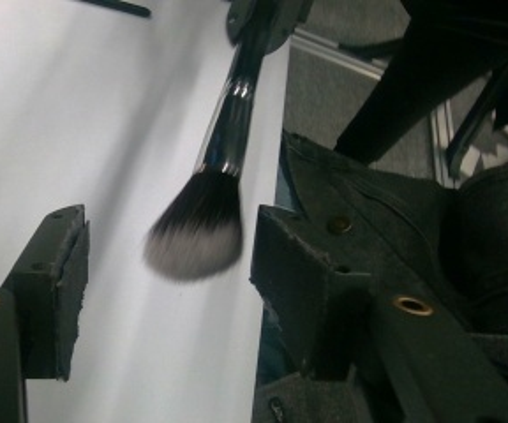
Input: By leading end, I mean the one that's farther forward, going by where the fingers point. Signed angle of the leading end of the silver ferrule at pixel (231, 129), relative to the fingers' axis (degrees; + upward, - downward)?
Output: 47
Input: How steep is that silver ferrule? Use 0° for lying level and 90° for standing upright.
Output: 1 degree
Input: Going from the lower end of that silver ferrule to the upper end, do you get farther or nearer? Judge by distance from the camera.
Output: Farther
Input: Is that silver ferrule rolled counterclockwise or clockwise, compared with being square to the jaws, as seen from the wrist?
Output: CW
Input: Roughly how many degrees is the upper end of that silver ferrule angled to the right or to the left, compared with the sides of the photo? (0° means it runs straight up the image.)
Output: 14 degrees right
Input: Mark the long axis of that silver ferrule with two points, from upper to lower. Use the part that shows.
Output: (243, 78) and (219, 177)
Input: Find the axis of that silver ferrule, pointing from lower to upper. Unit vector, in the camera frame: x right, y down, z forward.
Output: x=0.16, y=-0.87, z=0.47
